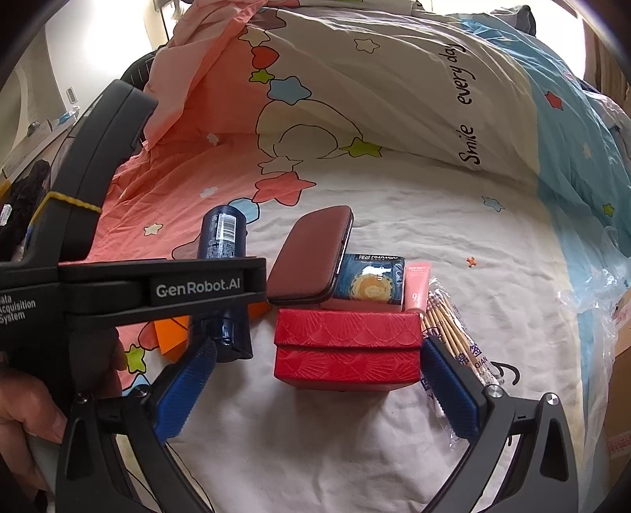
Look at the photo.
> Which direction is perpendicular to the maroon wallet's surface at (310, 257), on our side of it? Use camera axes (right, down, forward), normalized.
x=-0.43, y=-0.68, z=-0.60
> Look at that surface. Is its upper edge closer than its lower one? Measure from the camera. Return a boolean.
False
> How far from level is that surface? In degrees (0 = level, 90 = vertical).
21 deg.
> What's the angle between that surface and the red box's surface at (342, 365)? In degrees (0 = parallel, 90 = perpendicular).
27 deg.
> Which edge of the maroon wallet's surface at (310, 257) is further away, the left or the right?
The left edge.
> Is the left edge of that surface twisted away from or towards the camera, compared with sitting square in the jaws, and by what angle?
Away from the camera by 25 deg.
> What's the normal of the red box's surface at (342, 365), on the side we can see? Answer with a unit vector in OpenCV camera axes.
x=-0.10, y=-0.48, z=-0.87
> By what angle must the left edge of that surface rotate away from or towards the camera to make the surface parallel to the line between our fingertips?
Turn it towards the camera by 6 deg.
